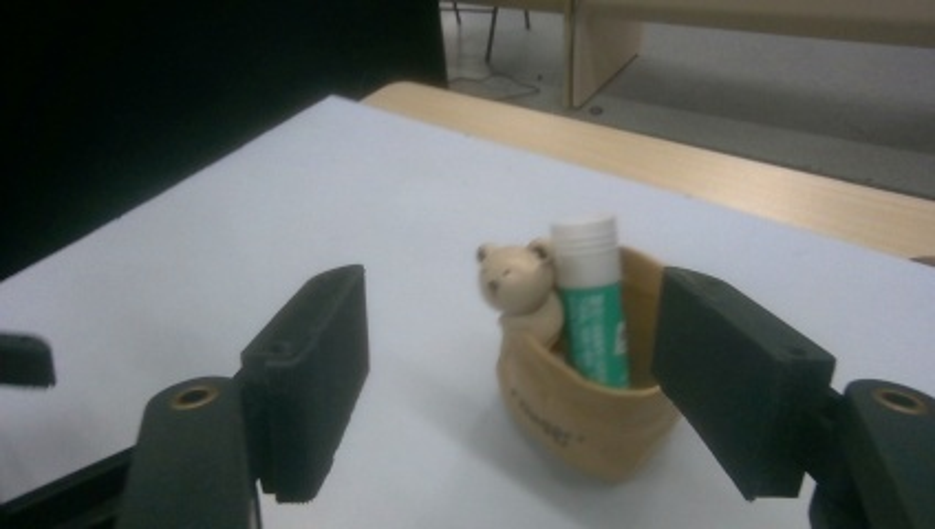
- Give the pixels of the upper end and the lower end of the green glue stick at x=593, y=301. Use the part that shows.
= x=585, y=217 and x=601, y=387
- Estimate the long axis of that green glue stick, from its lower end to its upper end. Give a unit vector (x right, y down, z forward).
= x=-0.13, y=-0.98, z=-0.13
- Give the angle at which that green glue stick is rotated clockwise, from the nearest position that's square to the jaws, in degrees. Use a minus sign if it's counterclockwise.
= -8
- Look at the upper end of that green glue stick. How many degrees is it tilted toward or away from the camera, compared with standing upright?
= away by 35 degrees
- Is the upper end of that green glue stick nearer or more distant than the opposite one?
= nearer
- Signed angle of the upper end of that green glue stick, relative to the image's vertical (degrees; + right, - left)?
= -5
